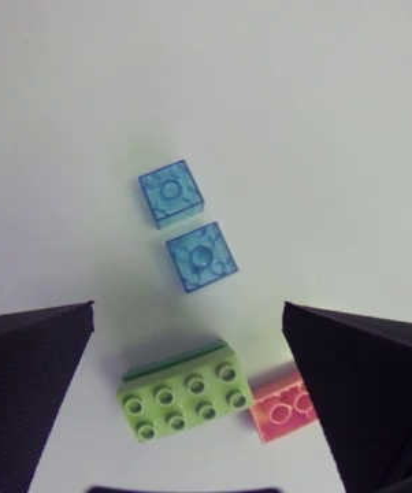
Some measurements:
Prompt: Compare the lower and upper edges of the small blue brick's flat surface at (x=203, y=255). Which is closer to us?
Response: The lower edge

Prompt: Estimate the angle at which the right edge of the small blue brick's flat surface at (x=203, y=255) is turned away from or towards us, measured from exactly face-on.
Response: Away from us by 3°

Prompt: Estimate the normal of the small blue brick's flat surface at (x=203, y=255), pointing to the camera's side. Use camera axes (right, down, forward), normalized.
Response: [0.06, -0.20, -0.98]

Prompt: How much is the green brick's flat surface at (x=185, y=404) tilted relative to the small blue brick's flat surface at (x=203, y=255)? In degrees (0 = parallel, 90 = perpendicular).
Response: 4°

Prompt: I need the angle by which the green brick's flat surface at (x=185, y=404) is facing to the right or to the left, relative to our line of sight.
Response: To the right by 1°

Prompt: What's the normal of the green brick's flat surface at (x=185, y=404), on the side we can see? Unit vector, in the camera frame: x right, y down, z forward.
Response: [0.09, -0.13, -0.99]

